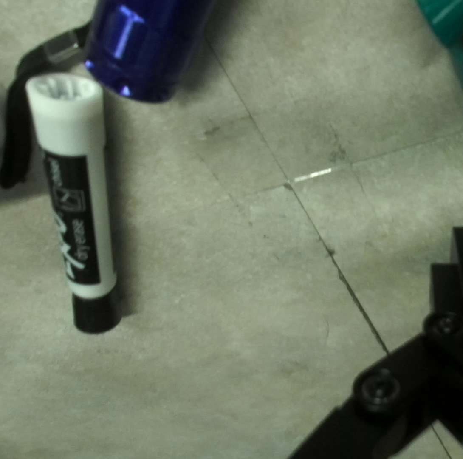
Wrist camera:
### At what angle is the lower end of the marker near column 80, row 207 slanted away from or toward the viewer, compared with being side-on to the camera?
Away from the viewer by 44°.

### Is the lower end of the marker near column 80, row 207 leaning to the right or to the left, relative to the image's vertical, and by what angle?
To the right by 9°.

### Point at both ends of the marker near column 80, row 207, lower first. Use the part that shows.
column 99, row 333 and column 59, row 72

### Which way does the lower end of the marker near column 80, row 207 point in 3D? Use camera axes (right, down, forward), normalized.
(-0.08, 0.72, 0.69)

